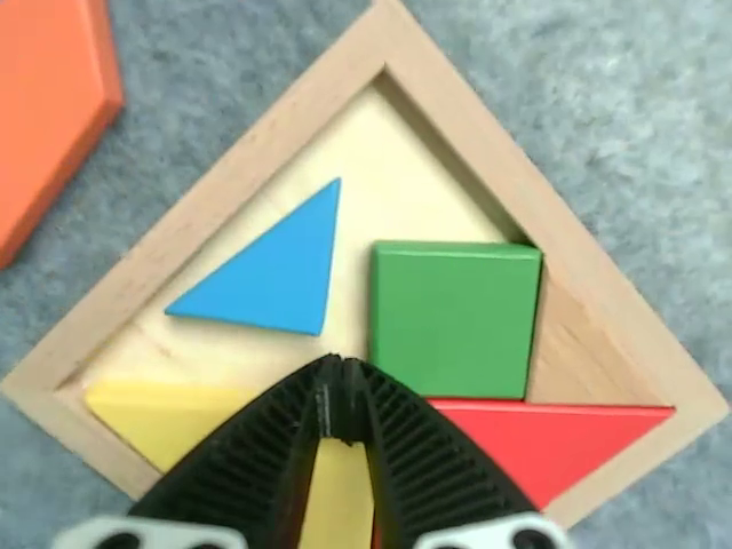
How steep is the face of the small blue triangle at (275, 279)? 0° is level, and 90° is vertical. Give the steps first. Normal (right, down, forward): x=0.00, y=0.22, z=-0.98
Up: x=-0.01, y=0.27, z=-0.96
Result: 3 degrees
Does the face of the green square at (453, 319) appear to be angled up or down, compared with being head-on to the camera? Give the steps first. Normal (right, down, forward): x=0.01, y=0.27, z=-0.96
Result: Down
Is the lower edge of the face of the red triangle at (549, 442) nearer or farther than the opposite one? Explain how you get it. Normal (right, down, forward): x=0.01, y=0.31, z=-0.95
Result: Farther
